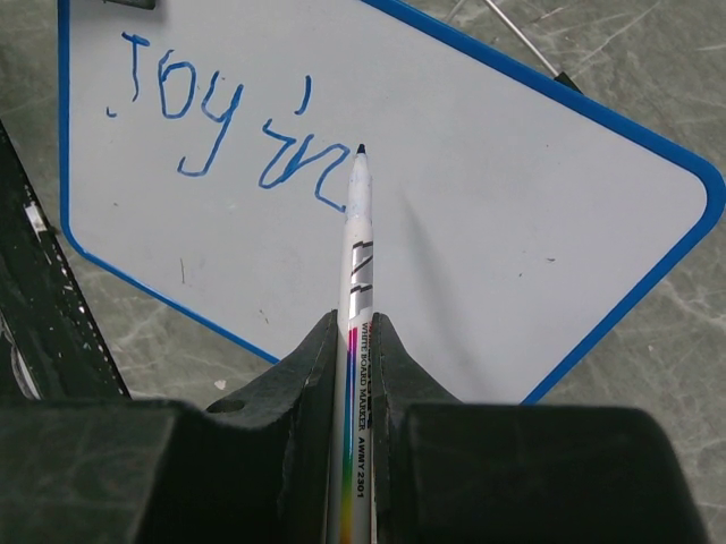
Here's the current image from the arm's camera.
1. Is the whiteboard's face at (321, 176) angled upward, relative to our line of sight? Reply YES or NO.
NO
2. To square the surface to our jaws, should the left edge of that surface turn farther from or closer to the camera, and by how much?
turn it 13° closer to the camera
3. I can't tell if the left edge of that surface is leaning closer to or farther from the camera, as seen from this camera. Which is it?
farther
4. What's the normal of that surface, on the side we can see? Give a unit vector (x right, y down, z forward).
(-0.24, 0.49, -0.83)
